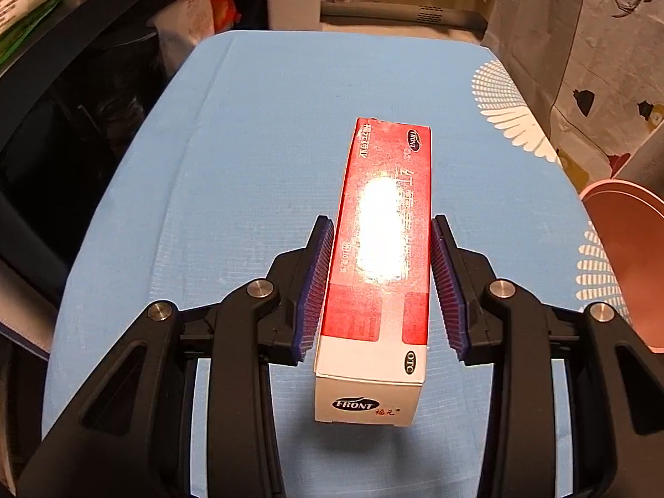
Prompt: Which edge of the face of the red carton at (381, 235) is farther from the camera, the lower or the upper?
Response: The upper edge.

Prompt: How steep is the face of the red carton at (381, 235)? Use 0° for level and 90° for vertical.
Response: 6 degrees.

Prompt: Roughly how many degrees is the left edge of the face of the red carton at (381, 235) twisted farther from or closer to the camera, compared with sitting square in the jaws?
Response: Closer to the camera by 5 degrees.

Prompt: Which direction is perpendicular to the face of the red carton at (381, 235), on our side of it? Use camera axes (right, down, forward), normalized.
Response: [-0.02, -0.38, -0.93]

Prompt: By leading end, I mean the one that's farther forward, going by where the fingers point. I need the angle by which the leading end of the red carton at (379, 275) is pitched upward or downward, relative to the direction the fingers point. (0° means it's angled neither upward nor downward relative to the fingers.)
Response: Upward by 32 degrees.

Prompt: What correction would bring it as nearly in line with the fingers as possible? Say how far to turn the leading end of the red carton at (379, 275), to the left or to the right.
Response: Turn it to the left by 6 degrees.

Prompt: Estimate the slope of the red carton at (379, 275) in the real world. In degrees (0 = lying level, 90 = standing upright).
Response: 5 degrees.

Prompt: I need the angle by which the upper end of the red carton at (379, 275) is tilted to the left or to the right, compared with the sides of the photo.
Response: To the right by 6 degrees.

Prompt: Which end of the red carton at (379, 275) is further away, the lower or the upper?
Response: The upper end.

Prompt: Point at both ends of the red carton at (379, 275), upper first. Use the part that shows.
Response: (394, 120) and (363, 426)

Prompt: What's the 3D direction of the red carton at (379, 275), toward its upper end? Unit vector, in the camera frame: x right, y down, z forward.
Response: [0.17, -0.91, 0.39]

